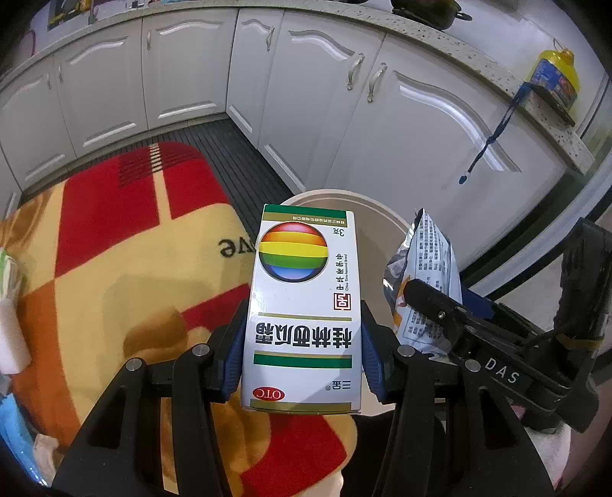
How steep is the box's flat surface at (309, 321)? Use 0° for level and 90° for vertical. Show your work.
Normal (right, down, forward): x=0.09, y=-0.47, z=-0.88
Up: x=0.24, y=-0.54, z=-0.81
Result: 10 deg.
